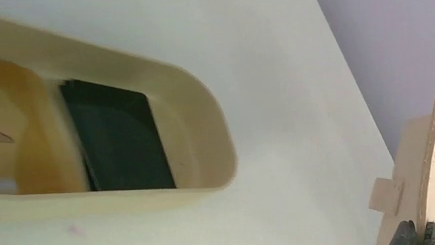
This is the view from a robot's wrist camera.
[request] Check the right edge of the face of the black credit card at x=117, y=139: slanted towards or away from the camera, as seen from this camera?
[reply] Away.
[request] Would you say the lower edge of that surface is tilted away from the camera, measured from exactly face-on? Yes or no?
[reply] No.
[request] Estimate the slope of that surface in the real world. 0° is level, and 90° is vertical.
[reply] 2°.
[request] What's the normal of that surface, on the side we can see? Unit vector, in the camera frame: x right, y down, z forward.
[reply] (0.69, -0.40, -0.61)
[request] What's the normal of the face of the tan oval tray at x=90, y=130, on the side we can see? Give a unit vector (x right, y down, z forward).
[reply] (0.69, -0.39, -0.61)
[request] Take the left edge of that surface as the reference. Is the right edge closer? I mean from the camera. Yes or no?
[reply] No.
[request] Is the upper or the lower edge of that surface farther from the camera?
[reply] Upper.
